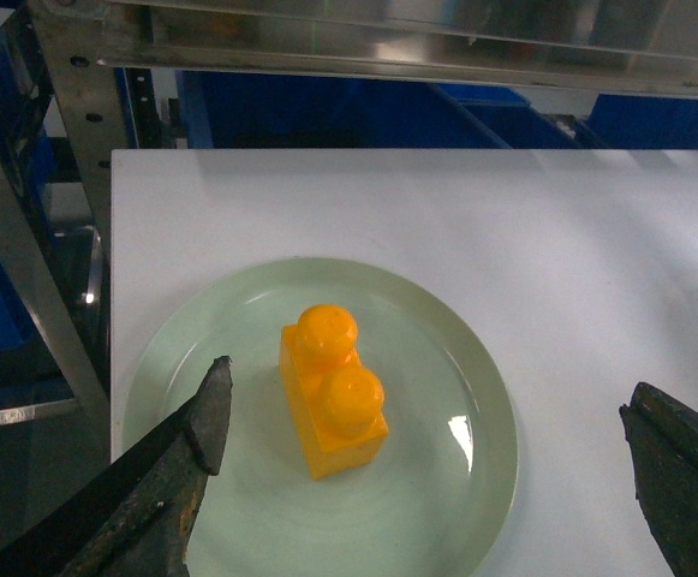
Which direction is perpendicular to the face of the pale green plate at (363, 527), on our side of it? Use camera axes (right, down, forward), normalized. (0.18, -0.62, -0.77)
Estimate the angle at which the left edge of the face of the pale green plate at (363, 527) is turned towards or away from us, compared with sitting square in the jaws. Towards by 15 degrees.
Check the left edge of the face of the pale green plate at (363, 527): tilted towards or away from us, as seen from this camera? Towards.
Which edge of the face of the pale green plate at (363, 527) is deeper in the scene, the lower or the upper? Upper.
